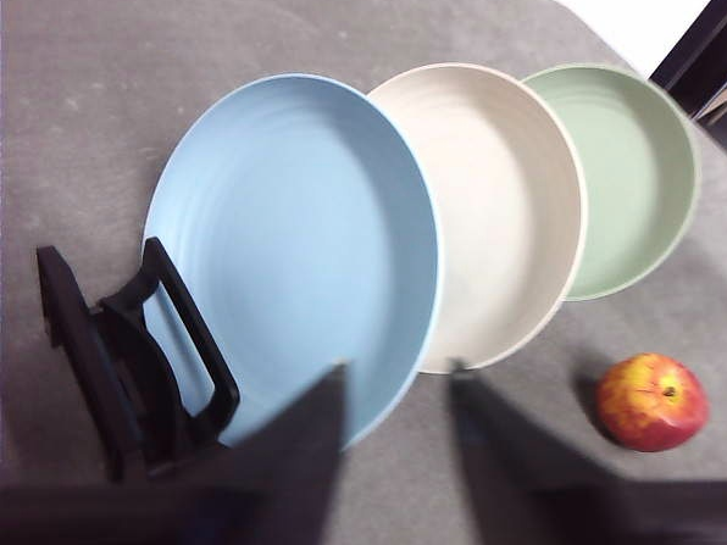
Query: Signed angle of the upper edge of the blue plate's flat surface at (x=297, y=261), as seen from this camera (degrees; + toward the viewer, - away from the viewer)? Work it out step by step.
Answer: Normal (right, down, forward): (-0.46, -0.05, -0.89)
Result: -5
